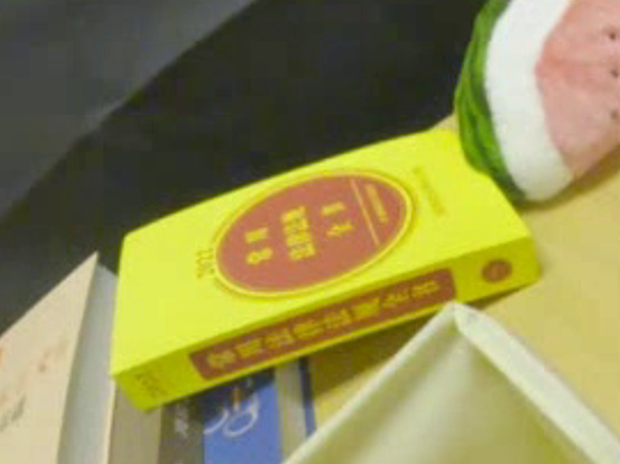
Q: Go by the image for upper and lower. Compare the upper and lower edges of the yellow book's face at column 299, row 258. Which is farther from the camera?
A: the upper edge
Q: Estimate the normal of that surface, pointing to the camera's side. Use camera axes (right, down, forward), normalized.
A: [-0.31, -0.73, -0.61]
